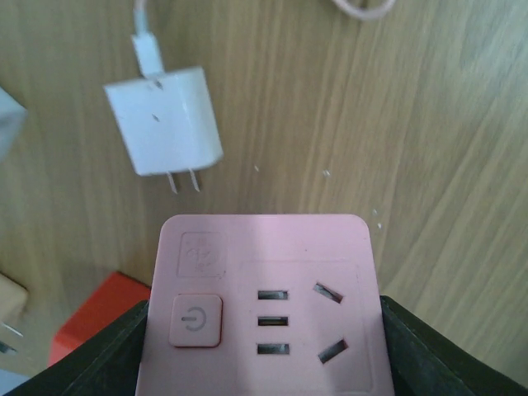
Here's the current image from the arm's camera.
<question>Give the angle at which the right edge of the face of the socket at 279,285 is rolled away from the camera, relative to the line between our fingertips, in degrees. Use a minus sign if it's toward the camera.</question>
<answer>0</answer>
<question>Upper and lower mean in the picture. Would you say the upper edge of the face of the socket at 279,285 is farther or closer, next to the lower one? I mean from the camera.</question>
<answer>Farther.</answer>
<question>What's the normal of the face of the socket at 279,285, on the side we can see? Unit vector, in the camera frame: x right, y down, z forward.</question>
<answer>x=-0.01, y=-0.48, z=-0.88</answer>
